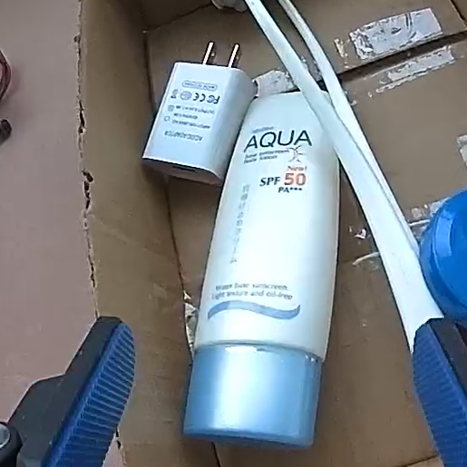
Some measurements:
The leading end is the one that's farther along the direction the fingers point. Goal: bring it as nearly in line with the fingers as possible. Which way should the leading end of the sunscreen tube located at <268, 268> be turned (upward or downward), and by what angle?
Turn it down by 42 degrees.

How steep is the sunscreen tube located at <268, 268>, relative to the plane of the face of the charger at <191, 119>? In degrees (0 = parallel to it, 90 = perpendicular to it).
16 degrees.

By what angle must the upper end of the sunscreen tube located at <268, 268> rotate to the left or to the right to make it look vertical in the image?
Turn it left by 7 degrees.

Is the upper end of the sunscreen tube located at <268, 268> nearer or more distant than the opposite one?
More distant.

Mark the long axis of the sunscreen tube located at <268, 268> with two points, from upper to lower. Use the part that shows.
<289, 91> and <246, 444>

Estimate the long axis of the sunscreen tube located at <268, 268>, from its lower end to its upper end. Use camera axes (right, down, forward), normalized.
(0.14, -0.87, 0.46)

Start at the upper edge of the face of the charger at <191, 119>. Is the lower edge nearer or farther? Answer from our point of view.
Nearer.

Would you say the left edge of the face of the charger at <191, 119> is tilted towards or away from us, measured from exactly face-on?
Away.

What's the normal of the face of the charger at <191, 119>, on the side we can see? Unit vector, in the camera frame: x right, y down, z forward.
(-0.30, -0.22, -0.93)

